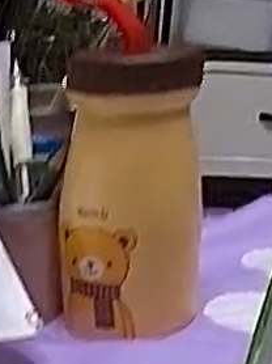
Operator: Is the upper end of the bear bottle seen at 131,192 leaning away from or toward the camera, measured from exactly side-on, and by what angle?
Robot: 11° toward the camera
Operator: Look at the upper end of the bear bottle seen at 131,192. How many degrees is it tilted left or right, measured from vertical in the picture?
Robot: 0°
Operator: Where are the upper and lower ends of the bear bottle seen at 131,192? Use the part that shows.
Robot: 134,47 and 134,338
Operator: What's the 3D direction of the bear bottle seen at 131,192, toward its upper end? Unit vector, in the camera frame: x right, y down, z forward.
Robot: [-0.03, -0.98, -0.18]
